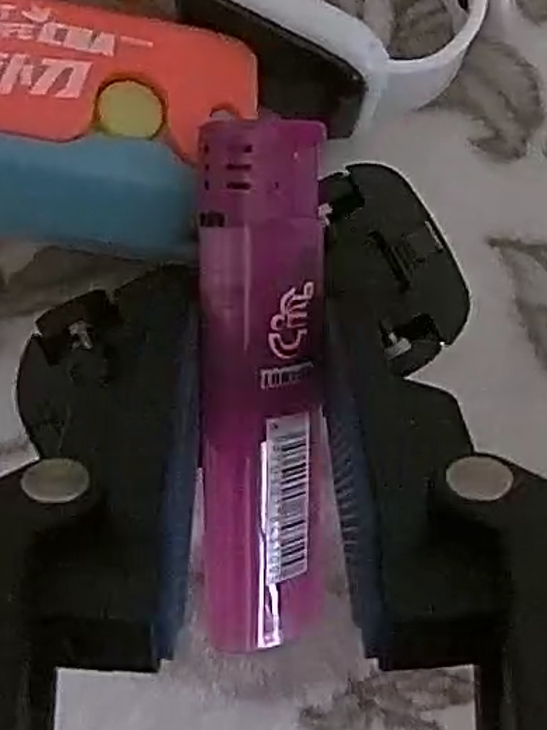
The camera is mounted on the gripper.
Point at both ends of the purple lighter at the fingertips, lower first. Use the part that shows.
(264,653) and (262,114)
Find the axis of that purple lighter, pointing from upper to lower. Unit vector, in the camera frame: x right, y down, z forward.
x=0.00, y=0.97, z=0.24
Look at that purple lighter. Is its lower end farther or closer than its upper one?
Farther.
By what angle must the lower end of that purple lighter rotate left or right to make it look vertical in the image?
0 deg.
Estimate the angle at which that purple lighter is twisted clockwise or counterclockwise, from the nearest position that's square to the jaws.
Counterclockwise by 1 deg.
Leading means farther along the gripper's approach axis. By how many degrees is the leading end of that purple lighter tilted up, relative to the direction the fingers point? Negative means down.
71
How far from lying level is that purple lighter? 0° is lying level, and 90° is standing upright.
11 deg.
